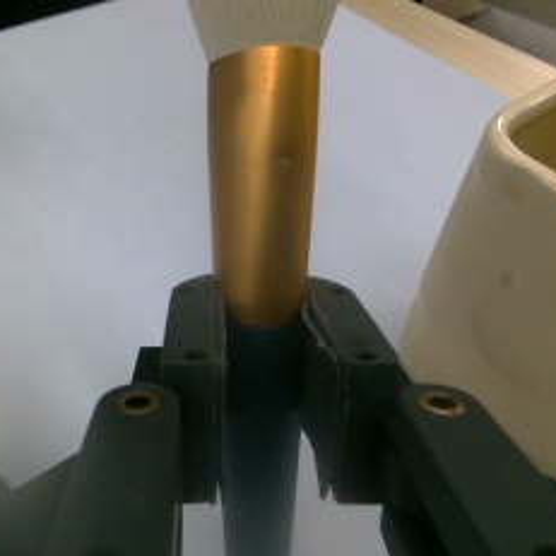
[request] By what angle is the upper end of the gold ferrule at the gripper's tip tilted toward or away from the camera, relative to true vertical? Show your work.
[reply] Ends: upper column 269, row 46; lower column 258, row 326
Axis, lower to upper (right, down, forward): x=0.05, y=-0.96, z=-0.28
Up: x=0.05, y=-0.65, z=-0.76
Result: Away by 33 degrees.
